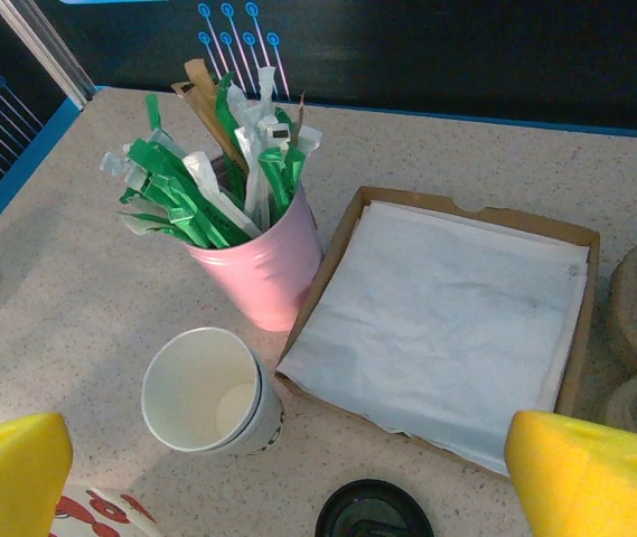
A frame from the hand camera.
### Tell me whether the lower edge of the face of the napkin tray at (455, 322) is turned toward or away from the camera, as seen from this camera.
Toward.

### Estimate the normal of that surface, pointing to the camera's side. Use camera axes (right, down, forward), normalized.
[-0.23, -0.48, -0.85]

